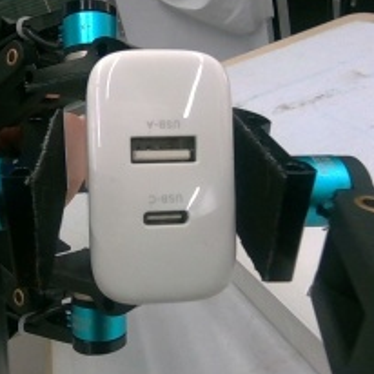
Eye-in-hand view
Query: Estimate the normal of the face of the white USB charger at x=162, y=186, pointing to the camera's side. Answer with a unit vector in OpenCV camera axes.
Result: x=0.20, y=0.05, z=-0.98
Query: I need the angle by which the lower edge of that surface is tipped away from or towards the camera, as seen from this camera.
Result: away by 3 degrees
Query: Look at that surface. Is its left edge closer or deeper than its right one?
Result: closer
